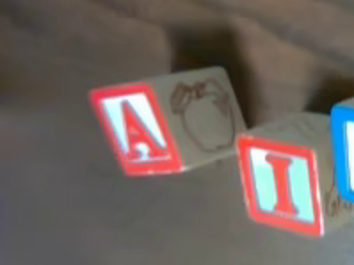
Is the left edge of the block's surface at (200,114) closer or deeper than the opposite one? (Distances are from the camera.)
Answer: Closer.
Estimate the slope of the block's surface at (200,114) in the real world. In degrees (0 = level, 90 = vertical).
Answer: 90°.
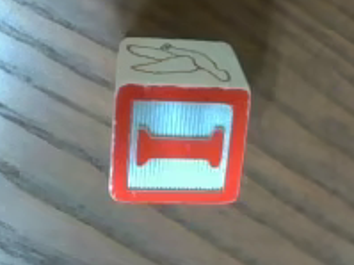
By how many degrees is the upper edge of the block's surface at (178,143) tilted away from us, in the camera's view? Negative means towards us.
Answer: -30
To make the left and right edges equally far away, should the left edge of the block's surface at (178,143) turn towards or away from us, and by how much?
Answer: Turn it 4° away from us.
